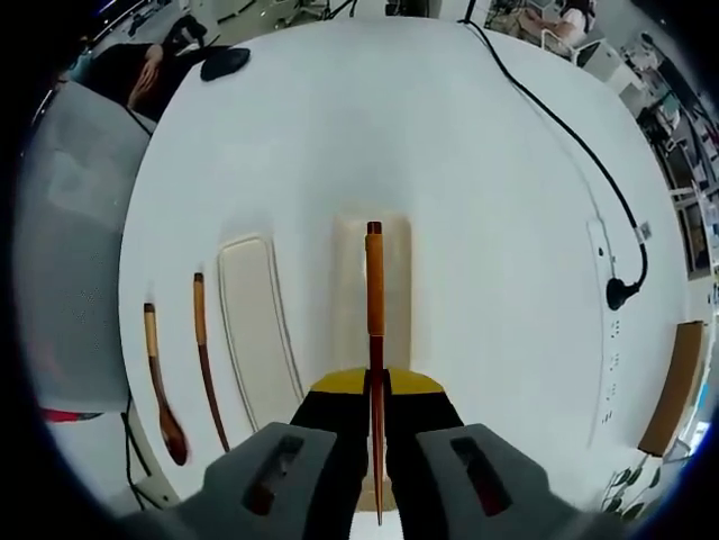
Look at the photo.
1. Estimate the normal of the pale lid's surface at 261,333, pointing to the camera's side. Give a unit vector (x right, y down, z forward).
(-0.06, -0.16, -0.99)
